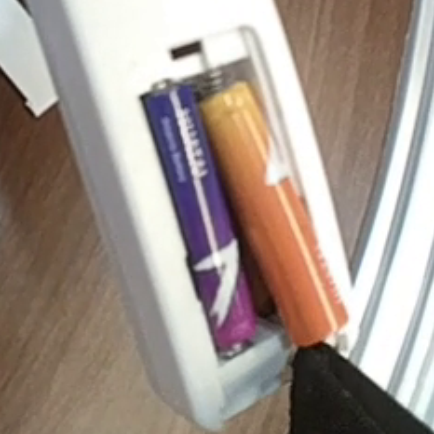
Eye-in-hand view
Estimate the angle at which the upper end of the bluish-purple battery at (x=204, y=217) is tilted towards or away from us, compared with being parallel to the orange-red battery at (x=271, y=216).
4° towards
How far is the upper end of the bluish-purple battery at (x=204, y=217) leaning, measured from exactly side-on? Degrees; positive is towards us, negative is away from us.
16
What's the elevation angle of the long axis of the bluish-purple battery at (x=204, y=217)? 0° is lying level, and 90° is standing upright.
10°
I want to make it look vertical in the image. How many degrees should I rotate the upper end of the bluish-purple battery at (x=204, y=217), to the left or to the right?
turn it 16° right
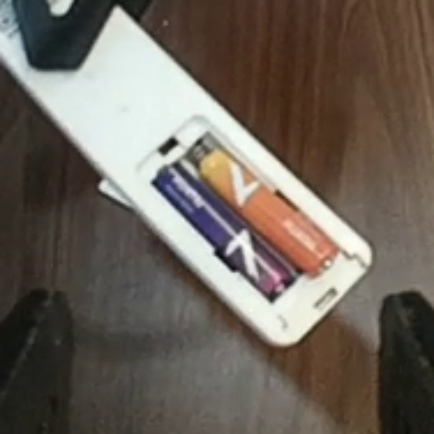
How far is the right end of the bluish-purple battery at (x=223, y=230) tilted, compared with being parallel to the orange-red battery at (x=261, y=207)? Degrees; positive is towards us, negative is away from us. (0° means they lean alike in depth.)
-1
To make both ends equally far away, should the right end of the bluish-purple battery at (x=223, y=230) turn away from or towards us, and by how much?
turn it 8° away from us
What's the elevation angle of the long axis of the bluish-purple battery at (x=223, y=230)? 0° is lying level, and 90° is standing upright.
12°
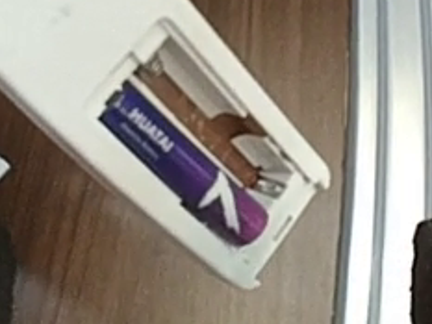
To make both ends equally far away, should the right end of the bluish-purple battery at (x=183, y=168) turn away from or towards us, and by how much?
turn it 28° towards us
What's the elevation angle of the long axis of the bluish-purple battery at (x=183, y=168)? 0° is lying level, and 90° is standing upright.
27°
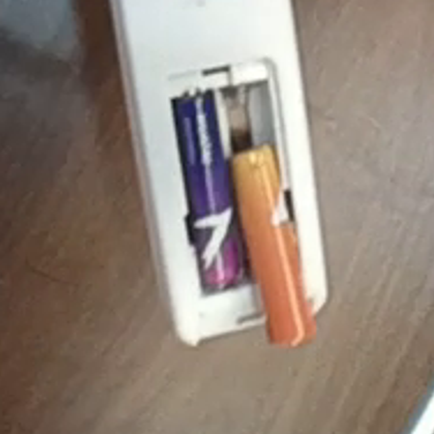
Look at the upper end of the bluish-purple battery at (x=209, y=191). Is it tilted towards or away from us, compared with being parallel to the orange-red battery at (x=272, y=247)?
towards
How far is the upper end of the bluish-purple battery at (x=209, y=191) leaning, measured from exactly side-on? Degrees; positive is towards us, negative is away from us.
20
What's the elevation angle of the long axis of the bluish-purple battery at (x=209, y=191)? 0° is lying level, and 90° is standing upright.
12°
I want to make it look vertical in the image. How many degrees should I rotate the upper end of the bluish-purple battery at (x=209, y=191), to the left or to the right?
turn it 8° right
